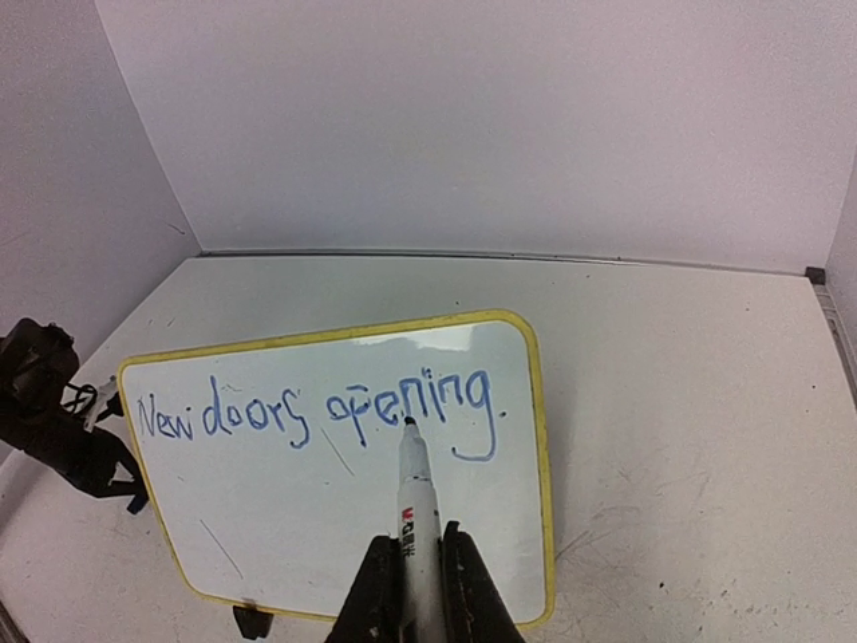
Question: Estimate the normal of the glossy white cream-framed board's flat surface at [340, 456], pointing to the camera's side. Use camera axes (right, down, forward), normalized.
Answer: [-0.19, 0.13, -0.97]

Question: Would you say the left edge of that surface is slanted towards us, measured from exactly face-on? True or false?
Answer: False.

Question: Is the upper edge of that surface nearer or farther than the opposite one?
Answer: Nearer.

